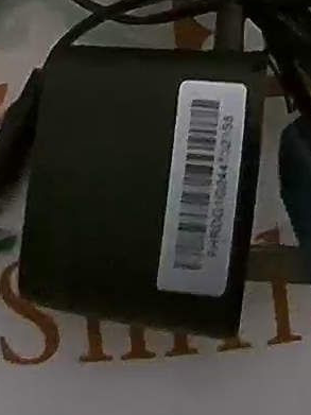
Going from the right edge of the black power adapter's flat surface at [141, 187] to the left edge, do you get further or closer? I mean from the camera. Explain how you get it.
Normal (right, down, forward): x=-0.16, y=0.04, z=-0.99
Result: Further.
